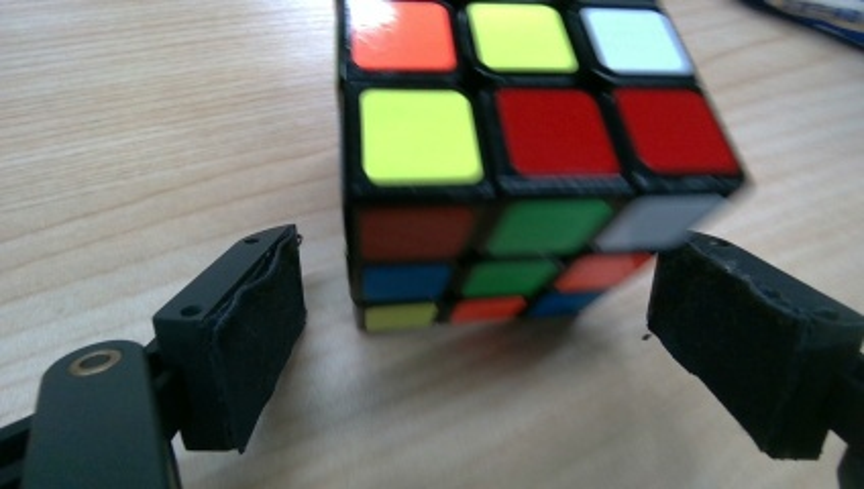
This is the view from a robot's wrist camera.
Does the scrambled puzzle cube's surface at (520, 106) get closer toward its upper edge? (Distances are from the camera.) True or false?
False

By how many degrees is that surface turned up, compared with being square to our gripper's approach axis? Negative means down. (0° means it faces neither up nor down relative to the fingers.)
41

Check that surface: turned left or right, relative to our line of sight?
Right

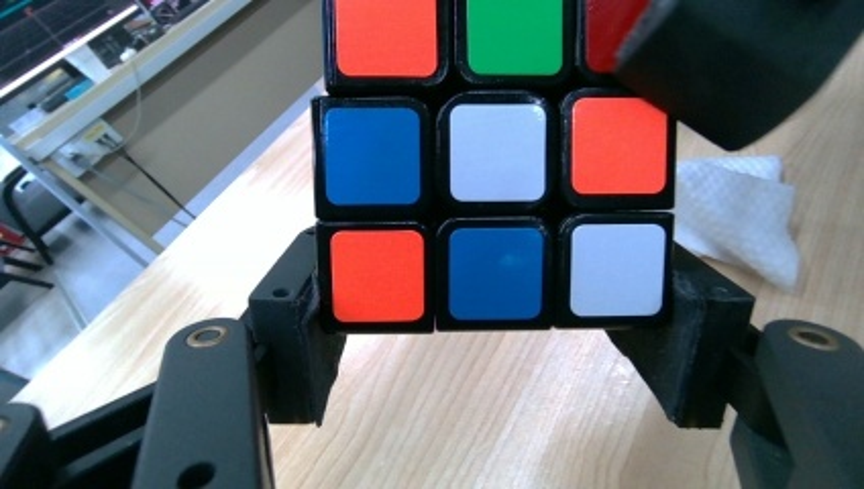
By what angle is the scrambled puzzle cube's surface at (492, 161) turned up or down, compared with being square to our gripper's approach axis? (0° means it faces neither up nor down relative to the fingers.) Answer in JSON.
{"direction": "up", "degrees": 8}

